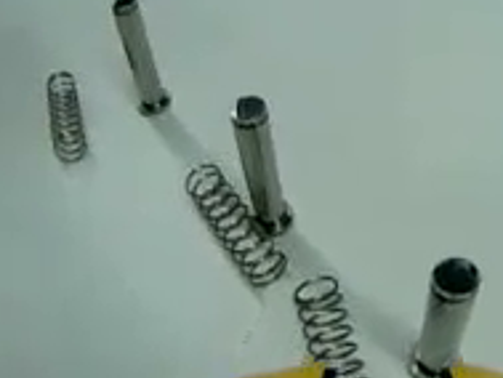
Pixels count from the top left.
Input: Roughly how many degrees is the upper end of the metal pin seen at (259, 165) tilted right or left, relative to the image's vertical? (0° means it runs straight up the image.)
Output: 13 degrees left
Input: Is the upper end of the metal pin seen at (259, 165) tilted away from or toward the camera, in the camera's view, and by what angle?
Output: 49 degrees toward the camera
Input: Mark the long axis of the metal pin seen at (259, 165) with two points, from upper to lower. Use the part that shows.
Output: (244, 96) and (275, 234)
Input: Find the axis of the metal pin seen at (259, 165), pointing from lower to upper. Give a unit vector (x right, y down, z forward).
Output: [-0.16, -0.62, -0.77]
